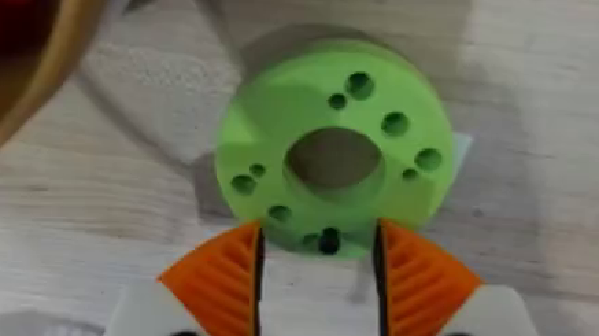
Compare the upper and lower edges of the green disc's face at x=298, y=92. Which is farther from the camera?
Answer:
Lower
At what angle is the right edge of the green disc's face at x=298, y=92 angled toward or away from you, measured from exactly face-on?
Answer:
3° toward
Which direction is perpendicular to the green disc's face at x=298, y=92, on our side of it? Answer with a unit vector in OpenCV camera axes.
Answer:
[-0.04, 0.52, -0.86]
